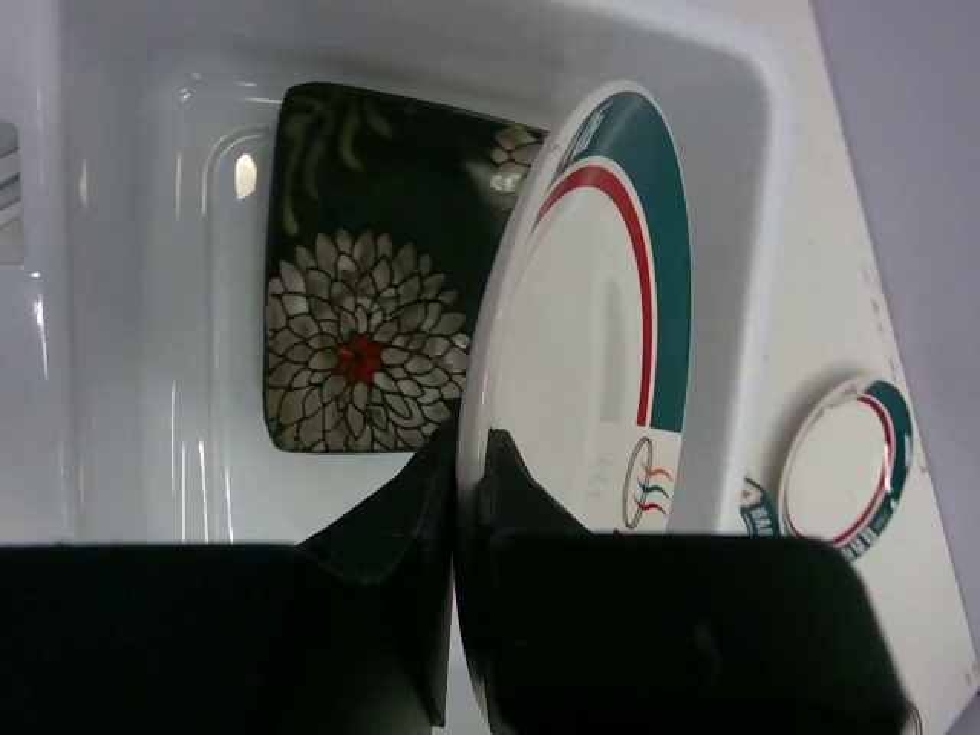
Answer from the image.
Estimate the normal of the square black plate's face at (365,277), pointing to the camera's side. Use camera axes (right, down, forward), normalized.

x=0.31, y=0.18, z=-0.94

